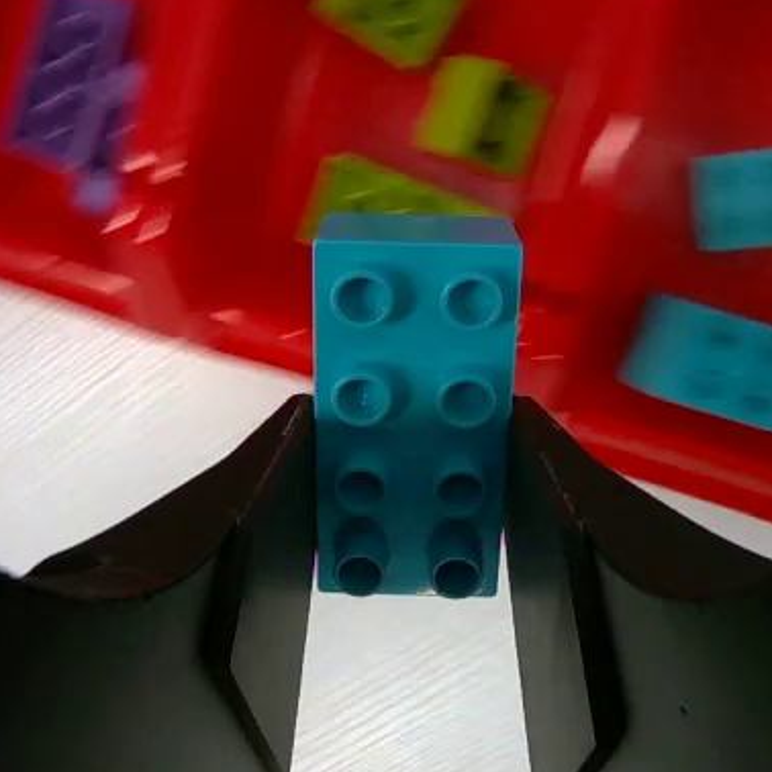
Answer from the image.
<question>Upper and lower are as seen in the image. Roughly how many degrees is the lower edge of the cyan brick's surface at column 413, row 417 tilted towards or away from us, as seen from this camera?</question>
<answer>24° away from us</answer>
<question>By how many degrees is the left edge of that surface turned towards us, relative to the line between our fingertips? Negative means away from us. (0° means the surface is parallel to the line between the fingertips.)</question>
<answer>2</answer>
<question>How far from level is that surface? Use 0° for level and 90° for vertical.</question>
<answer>14°</answer>
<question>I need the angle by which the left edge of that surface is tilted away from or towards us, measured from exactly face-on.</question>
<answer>2° towards us</answer>
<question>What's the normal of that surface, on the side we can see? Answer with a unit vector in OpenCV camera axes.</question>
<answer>[0.00, 0.37, -0.93]</answer>
